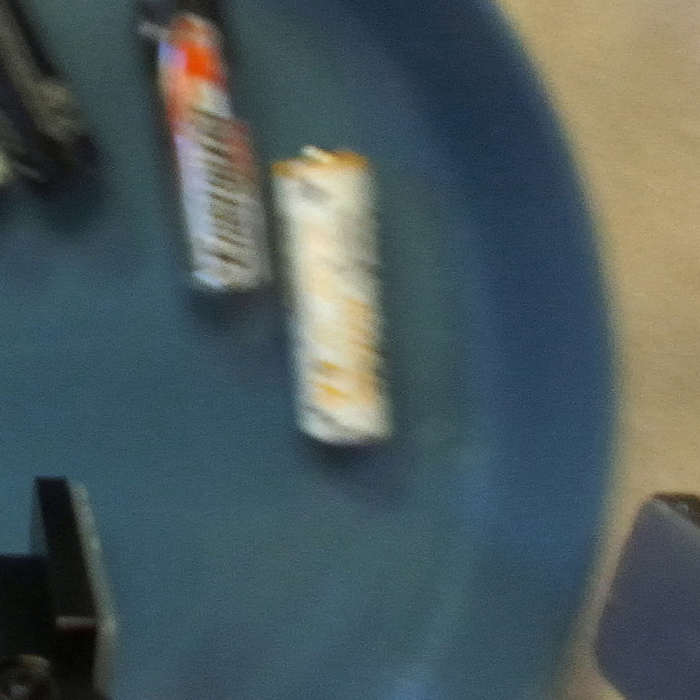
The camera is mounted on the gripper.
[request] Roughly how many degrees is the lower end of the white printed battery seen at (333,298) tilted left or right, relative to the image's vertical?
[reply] Right by 5°
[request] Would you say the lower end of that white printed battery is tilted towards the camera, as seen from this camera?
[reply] Nope
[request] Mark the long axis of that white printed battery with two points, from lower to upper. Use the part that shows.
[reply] (347,446) and (319,145)
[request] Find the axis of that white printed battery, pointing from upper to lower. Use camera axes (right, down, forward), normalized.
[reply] [0.10, 0.97, 0.20]
